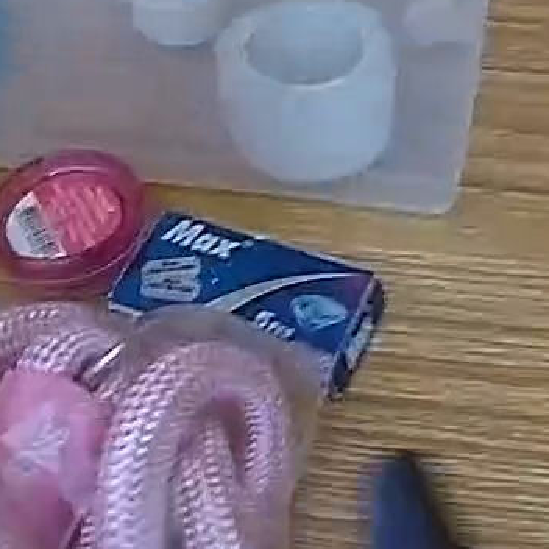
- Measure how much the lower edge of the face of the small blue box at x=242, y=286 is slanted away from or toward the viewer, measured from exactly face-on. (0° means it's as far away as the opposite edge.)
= 39 degrees toward the viewer
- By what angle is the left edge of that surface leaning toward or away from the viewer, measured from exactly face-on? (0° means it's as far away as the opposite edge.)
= 4 degrees away from the viewer
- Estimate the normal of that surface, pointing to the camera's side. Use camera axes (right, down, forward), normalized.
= x=-0.03, y=-0.64, z=-0.77
